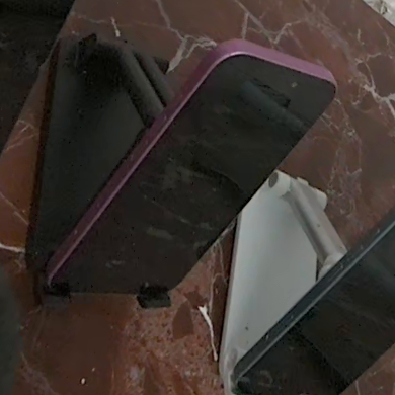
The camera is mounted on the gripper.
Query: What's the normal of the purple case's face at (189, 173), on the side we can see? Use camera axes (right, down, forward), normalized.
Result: [0.27, 0.79, -0.55]
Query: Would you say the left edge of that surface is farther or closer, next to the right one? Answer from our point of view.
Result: closer
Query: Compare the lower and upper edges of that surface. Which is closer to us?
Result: the upper edge
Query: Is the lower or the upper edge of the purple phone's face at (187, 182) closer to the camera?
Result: the upper edge
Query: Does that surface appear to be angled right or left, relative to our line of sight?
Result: right
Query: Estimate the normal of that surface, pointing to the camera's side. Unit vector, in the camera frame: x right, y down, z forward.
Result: [0.27, 0.79, -0.55]
